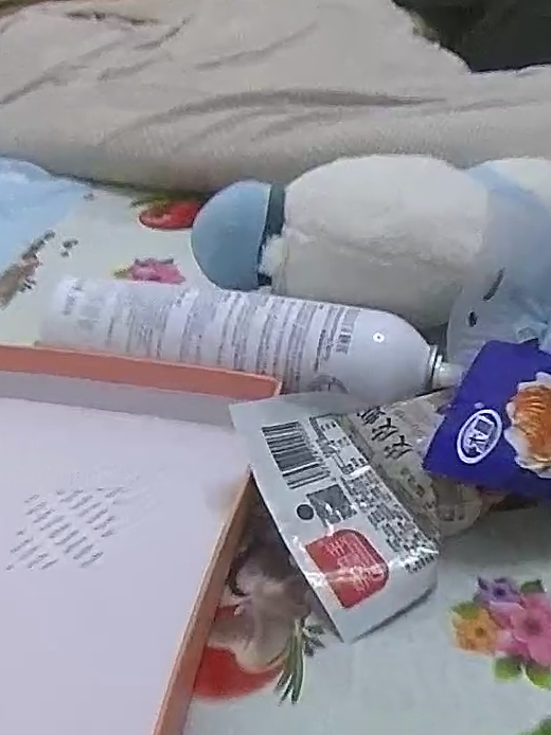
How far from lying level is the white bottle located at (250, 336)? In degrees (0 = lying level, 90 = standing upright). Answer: 1°
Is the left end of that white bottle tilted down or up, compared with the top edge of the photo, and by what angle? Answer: 10° up
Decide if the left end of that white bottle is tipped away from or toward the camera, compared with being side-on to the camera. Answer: away
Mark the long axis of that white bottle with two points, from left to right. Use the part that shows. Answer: (45, 304) and (458, 378)
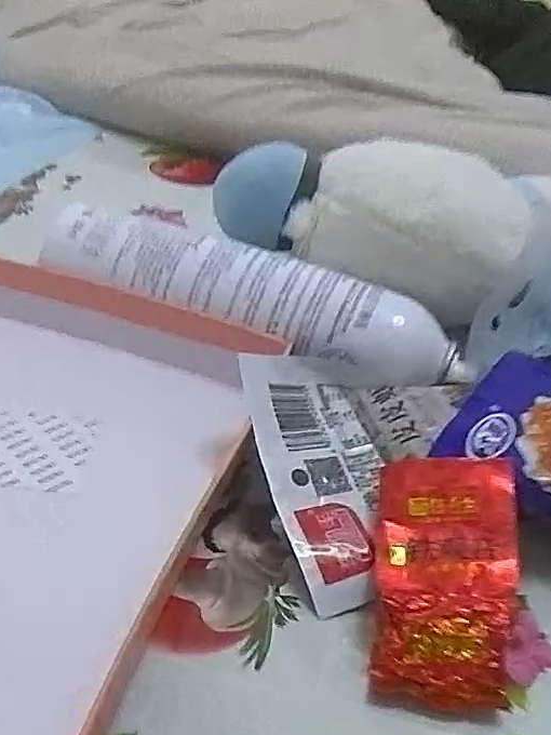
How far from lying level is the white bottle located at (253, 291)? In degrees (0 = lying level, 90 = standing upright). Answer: 1°
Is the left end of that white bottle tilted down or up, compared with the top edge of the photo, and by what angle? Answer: 18° up
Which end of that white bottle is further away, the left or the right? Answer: left
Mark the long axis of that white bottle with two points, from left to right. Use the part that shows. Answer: (49, 232) and (455, 366)
